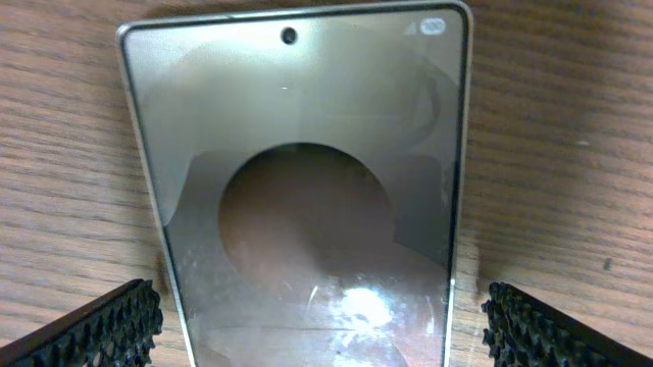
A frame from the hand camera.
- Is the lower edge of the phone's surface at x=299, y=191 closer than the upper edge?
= no
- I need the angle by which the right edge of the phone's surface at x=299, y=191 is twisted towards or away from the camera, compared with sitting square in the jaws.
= 0 degrees
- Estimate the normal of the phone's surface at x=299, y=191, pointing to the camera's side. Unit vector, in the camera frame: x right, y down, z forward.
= x=-0.02, y=0.33, z=-0.94
